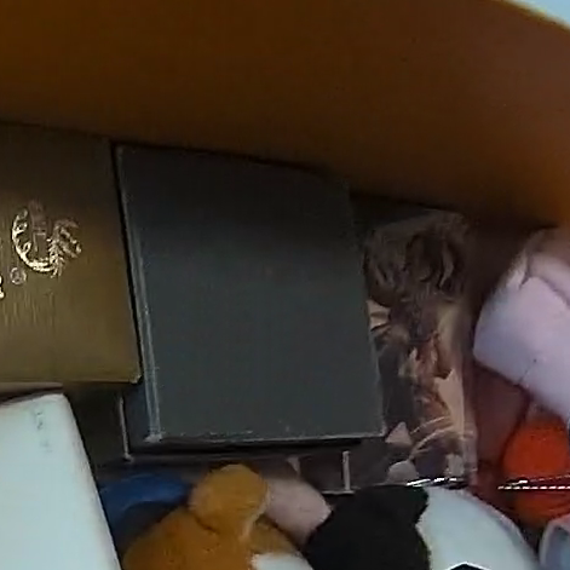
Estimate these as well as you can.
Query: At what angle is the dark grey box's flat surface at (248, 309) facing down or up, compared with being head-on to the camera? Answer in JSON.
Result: {"direction": "up", "degrees": 18}
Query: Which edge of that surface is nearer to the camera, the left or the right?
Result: the left edge
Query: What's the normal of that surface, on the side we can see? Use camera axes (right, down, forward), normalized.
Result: (0.64, -0.26, -0.72)
